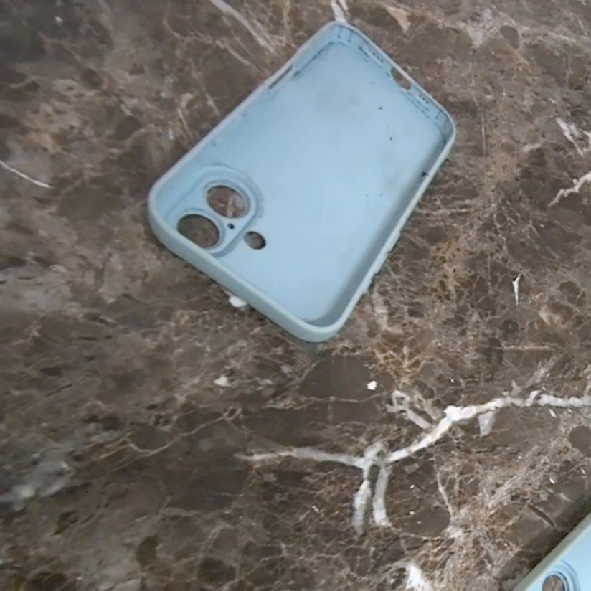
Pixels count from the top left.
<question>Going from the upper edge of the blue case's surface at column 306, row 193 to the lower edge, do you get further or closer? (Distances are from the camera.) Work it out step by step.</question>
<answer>Normal (right, down, forward): [0.19, -0.48, -0.86]
Result: closer</answer>
